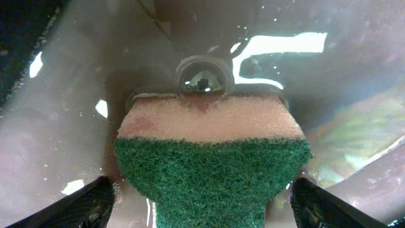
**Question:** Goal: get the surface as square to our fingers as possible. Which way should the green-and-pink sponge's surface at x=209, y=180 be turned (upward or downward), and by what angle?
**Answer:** Turn it up by 4°

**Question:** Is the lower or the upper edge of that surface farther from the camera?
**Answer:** Lower

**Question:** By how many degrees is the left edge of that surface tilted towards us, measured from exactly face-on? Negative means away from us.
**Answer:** -1

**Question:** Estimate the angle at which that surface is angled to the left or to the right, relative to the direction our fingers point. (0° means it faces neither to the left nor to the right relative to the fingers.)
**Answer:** Left by 1°

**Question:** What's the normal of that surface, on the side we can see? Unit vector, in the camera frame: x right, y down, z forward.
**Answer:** [-0.03, 0.49, -0.87]

